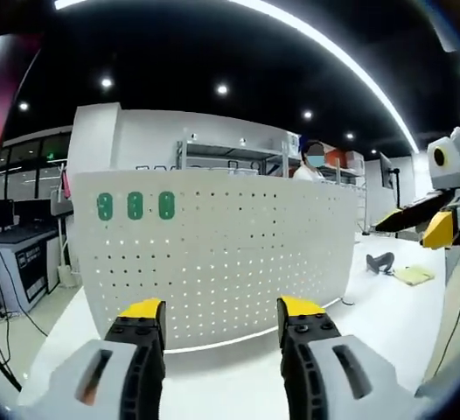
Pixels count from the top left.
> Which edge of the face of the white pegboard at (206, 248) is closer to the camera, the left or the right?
left
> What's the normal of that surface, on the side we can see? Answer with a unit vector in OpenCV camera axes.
x=0.37, y=0.05, z=-0.93
